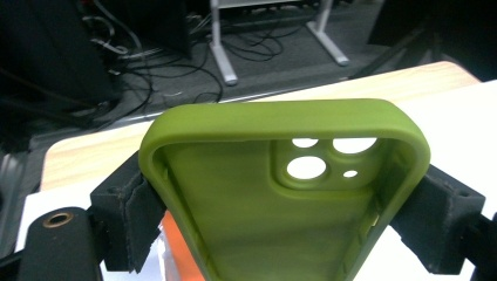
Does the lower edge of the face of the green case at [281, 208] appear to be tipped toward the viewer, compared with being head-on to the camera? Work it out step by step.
Normal (right, down, forward): [-0.03, 0.61, -0.79]
Result: No
